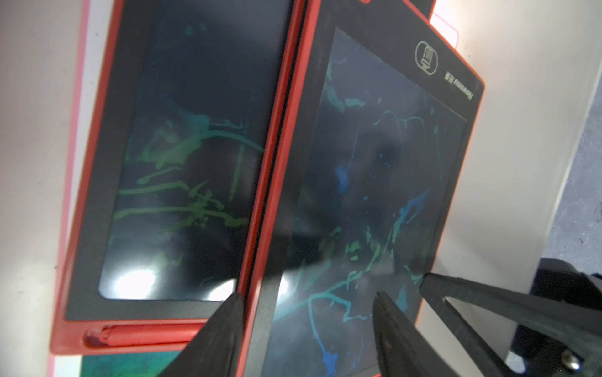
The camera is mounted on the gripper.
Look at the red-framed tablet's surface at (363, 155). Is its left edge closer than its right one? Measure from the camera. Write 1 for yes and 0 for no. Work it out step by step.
Normal (right, down, forward): (0.41, 0.24, -0.88)
Result: 1
